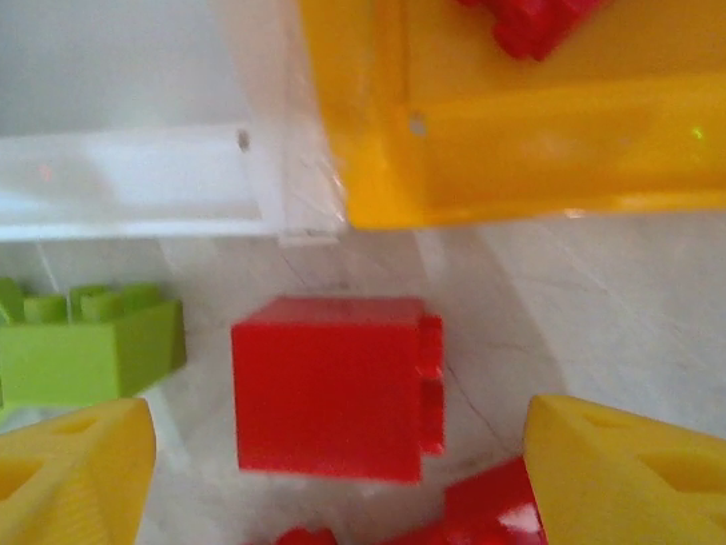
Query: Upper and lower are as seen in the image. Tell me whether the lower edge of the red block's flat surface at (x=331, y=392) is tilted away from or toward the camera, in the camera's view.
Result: away
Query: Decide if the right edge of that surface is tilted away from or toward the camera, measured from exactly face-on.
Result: toward
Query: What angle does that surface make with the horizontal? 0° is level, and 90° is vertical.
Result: 2°
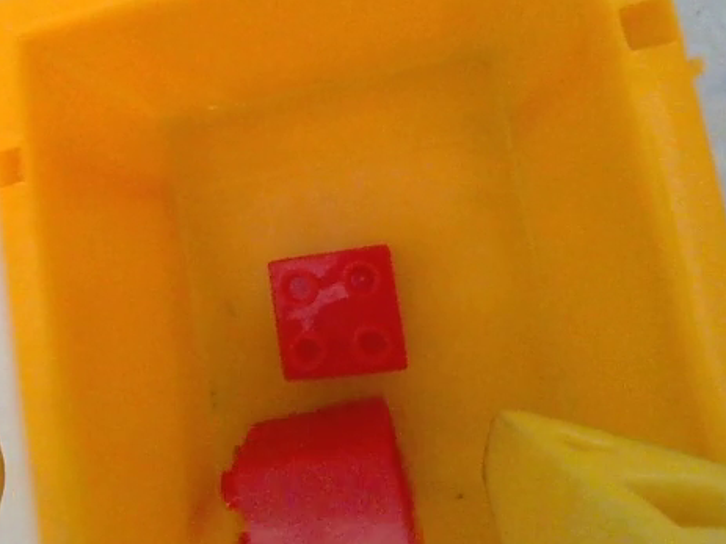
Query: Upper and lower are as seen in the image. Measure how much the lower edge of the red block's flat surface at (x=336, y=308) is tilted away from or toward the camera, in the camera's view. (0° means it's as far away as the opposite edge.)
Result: away by 5°
